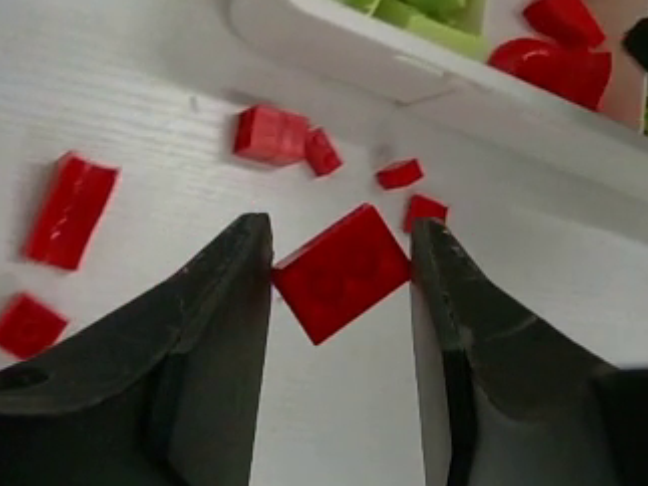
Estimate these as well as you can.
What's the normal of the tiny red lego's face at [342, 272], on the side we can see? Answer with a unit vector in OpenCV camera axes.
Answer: [0.13, 0.02, -0.99]
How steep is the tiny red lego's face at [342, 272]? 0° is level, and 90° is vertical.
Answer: 20°
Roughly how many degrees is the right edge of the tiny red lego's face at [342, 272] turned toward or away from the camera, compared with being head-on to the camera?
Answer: 9° away from the camera
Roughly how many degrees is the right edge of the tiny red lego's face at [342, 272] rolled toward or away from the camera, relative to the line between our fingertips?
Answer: 12° away from the camera
